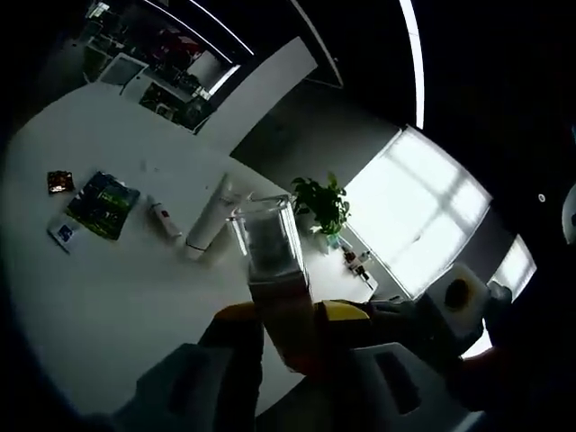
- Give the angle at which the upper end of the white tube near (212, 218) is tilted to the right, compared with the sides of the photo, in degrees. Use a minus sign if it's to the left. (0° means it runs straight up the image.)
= 33
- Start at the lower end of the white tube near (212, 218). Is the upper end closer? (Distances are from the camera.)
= yes
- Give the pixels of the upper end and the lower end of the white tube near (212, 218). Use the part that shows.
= (237, 181) and (189, 257)
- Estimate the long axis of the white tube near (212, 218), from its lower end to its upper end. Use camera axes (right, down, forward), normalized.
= (0.63, -0.74, -0.23)
